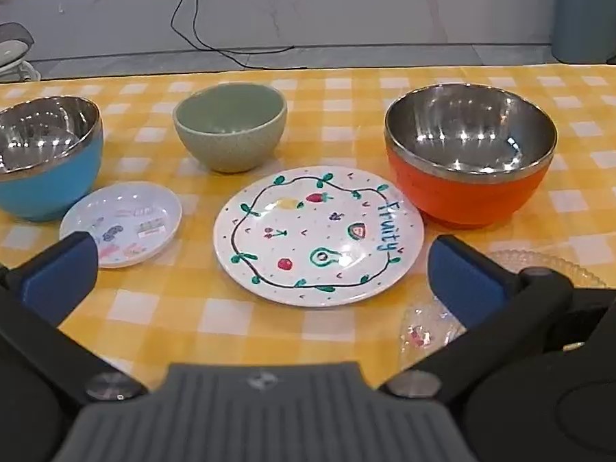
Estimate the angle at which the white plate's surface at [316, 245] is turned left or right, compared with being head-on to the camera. Left by 3 degrees.
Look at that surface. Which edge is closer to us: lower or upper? Lower.
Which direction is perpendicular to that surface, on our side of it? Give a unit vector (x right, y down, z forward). [-0.05, -0.75, -0.66]
